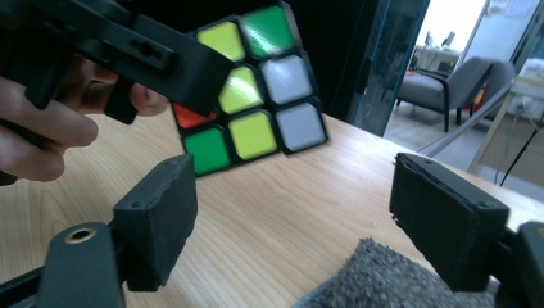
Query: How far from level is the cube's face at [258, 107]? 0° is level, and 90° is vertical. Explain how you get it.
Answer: Normal (right, down, forward): [-0.04, 0.13, -0.99]
Up: [0.14, -0.89, -0.44]
Result: 72 deg
